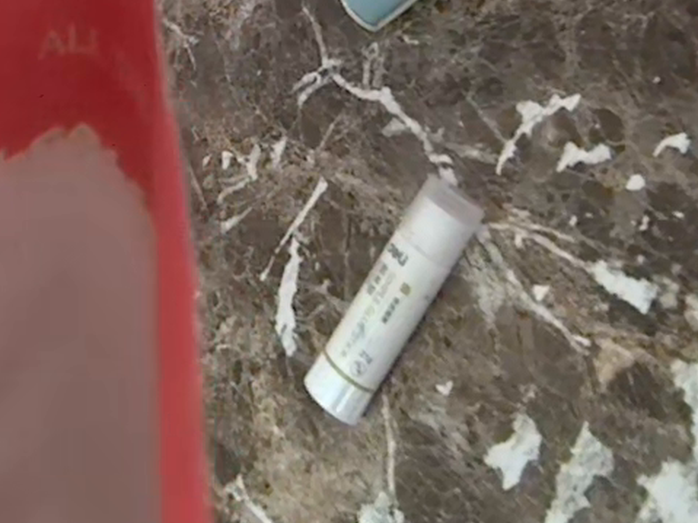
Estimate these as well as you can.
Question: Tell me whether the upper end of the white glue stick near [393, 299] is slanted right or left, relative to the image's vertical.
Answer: right

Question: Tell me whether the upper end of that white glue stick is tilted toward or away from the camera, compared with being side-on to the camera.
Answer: toward the camera

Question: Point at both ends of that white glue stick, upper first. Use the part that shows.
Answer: [458, 191] and [325, 410]

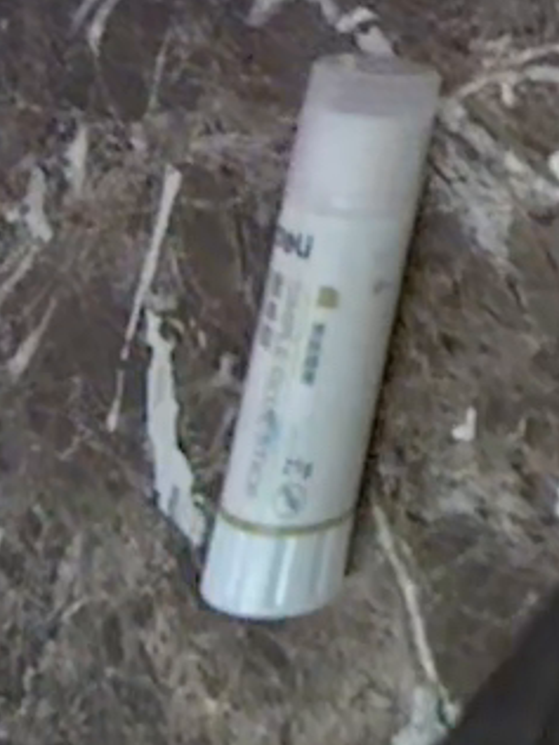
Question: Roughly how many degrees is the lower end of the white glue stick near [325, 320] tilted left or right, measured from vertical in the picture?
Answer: 12° left

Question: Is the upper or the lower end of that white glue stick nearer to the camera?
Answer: the upper end

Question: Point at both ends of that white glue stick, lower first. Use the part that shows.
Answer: [264, 619] and [380, 57]

